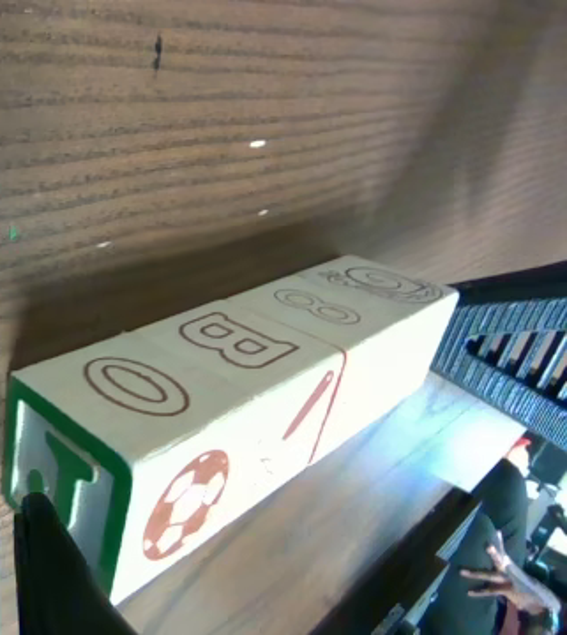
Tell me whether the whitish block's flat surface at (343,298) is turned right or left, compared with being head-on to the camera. Right
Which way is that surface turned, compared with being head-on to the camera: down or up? Up
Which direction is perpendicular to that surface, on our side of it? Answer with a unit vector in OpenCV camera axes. x=0.24, y=-0.89, z=-0.39
